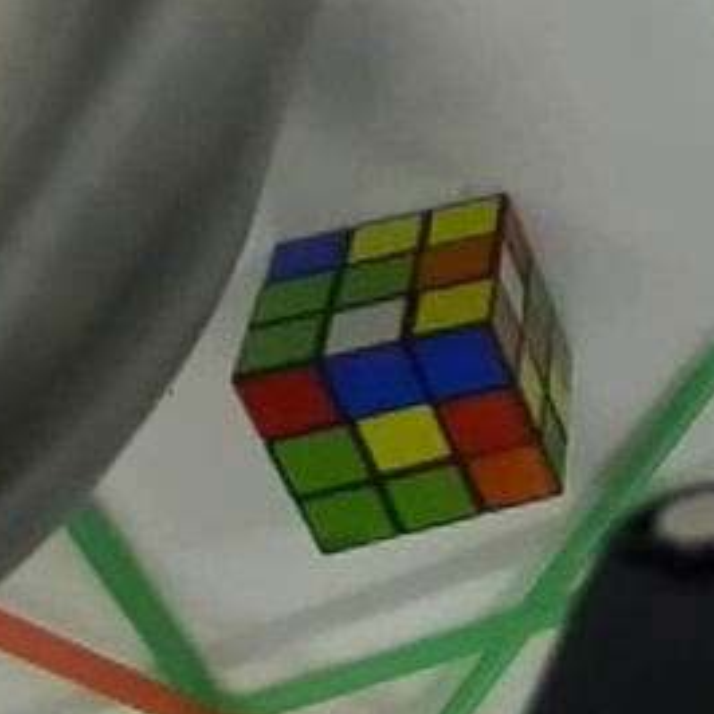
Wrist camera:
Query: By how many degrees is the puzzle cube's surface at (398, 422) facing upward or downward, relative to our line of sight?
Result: down by 39 degrees
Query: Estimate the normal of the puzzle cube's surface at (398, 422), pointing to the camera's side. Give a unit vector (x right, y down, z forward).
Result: (-0.10, 0.61, -0.79)
